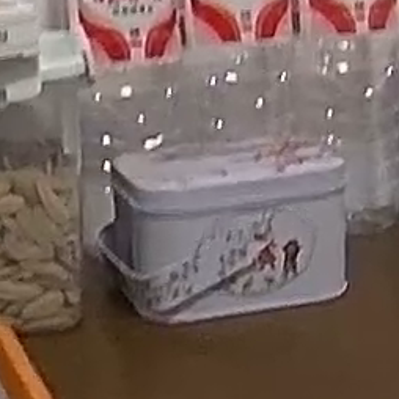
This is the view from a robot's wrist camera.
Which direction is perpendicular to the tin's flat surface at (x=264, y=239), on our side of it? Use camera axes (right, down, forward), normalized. x=0.36, y=0.13, z=-0.92
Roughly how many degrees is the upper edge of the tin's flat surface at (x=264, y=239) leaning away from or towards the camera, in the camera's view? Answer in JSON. {"direction": "towards", "degrees": 10}
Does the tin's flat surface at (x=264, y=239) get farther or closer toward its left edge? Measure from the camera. Closer.
